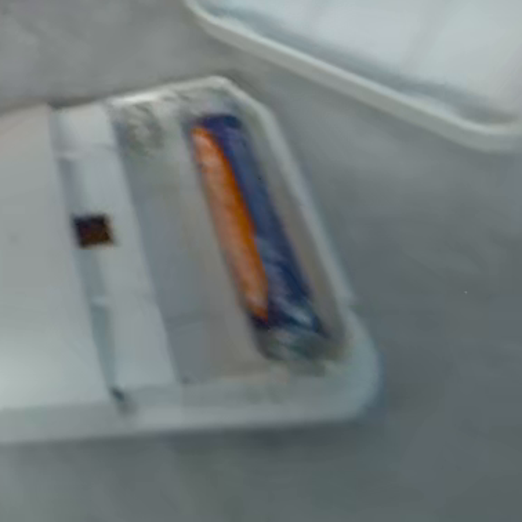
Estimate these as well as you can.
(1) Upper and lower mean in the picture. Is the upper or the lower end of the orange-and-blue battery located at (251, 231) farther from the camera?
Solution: upper
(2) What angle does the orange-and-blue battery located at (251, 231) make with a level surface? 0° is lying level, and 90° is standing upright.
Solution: 4°
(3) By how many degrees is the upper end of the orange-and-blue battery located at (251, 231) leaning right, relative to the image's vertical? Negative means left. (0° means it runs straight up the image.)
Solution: -21
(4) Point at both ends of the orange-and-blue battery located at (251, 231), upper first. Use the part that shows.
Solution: (208, 115) and (299, 358)
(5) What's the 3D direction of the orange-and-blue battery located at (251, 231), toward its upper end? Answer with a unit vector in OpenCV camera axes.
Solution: [-0.25, -0.94, 0.22]
